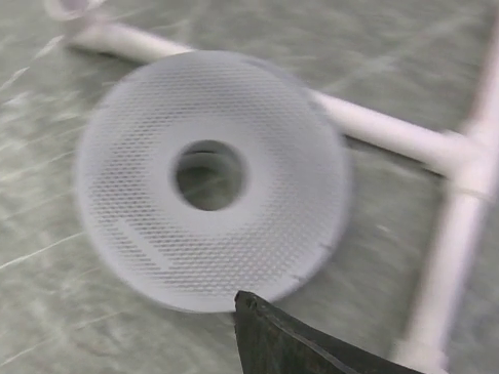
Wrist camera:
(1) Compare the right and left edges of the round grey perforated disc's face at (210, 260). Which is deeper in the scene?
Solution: right
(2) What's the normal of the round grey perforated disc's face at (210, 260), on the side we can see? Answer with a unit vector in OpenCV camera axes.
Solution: [0.22, -0.29, -0.93]
